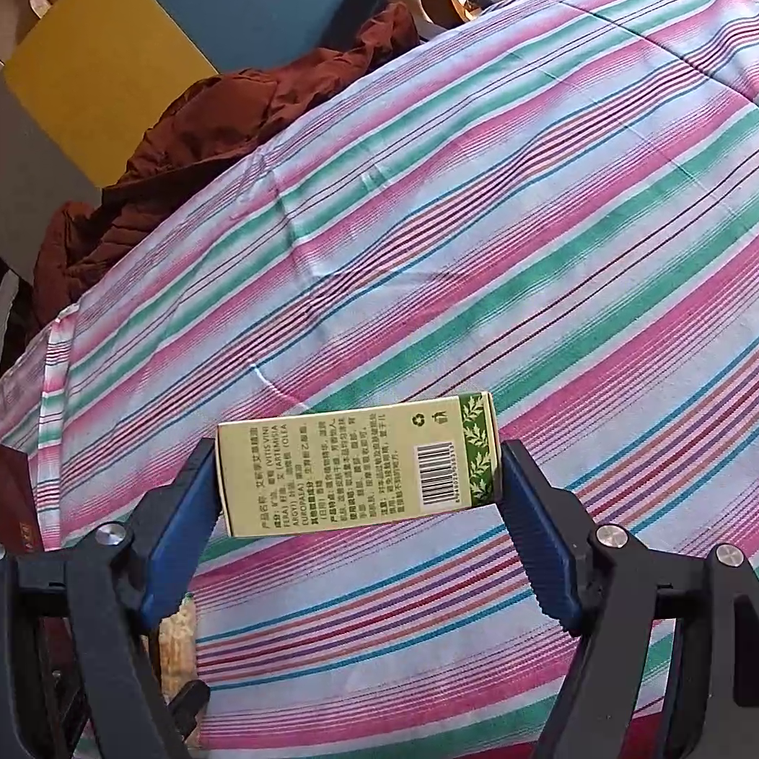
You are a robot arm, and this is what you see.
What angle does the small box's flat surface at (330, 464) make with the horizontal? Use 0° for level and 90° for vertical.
33 deg
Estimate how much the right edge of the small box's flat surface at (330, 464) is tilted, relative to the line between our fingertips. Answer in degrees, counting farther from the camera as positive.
3
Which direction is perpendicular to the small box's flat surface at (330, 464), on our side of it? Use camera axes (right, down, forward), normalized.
[0.09, -0.17, -0.98]
